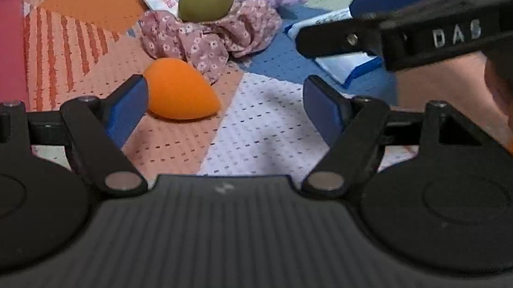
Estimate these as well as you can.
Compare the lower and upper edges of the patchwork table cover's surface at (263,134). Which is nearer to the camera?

Lower.

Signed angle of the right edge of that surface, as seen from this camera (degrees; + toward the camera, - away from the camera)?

-8

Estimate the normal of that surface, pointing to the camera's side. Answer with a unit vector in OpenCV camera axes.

(0.09, -0.60, -0.79)

